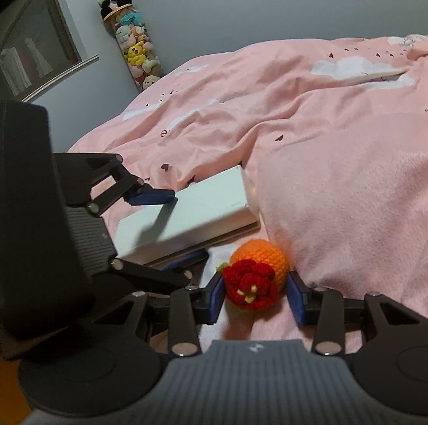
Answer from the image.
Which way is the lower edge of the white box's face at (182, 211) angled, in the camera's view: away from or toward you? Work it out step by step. Normal (right, down, forward): (-0.48, -0.58, -0.66)
Result: Toward me
